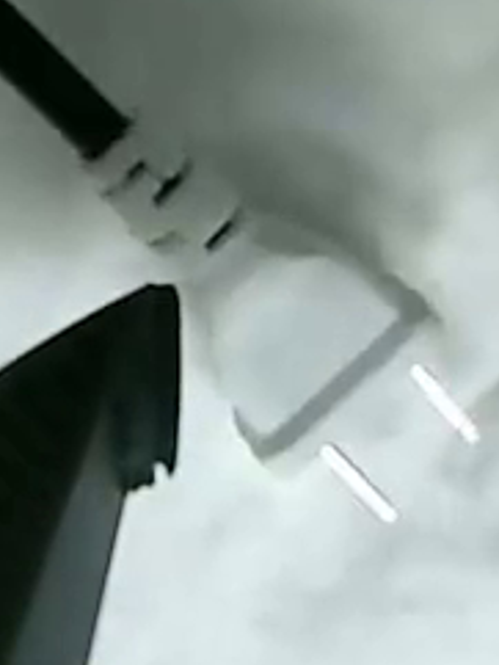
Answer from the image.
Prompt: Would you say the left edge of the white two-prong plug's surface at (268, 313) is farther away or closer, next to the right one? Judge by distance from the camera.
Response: closer

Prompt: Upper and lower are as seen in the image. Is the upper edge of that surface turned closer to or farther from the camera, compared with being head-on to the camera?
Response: closer

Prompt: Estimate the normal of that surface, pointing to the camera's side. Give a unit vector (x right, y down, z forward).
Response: (0.25, 0.39, -0.89)

